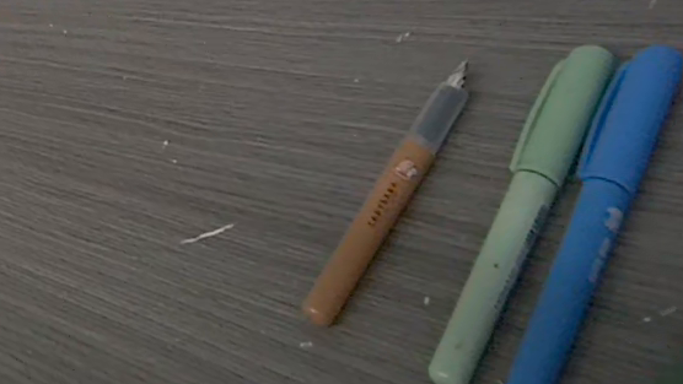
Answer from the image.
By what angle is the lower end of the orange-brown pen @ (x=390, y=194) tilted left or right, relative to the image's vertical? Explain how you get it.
Ends: lower (x=313, y=321); upper (x=470, y=64)
Result: Left by 31°.
